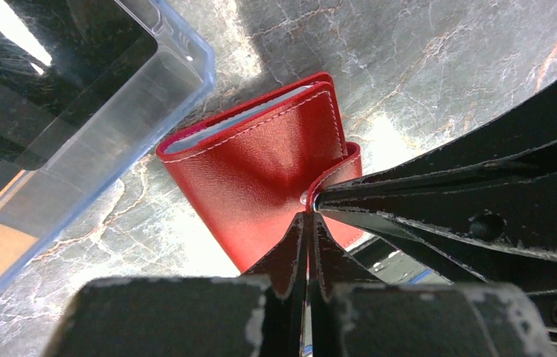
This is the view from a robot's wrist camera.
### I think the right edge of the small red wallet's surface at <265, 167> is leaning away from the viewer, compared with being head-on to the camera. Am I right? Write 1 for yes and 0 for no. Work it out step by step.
Normal (right, down, forward): x=0.36, y=0.49, z=-0.79
Result: 1

